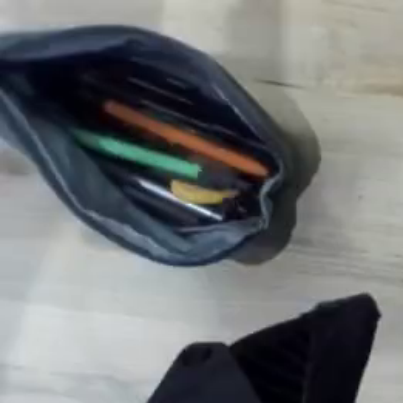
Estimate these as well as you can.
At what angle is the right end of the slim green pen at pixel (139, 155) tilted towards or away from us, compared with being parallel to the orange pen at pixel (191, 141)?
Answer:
0°
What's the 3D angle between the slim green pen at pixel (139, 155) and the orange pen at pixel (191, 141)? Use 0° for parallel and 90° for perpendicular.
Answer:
6°
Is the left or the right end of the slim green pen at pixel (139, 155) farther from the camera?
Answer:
left
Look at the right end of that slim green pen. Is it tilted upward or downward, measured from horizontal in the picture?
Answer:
down
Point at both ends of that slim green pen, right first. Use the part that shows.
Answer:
(201, 173) and (70, 134)
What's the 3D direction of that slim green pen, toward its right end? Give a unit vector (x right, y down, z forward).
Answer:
[0.84, 0.26, -0.47]
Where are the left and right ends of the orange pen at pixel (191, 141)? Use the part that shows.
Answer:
(103, 105) and (268, 173)
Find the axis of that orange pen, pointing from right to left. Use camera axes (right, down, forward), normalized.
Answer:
[-0.81, -0.36, 0.47]
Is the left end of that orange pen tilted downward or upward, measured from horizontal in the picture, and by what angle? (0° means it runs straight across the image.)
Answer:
23° up
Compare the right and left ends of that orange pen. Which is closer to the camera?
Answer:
right
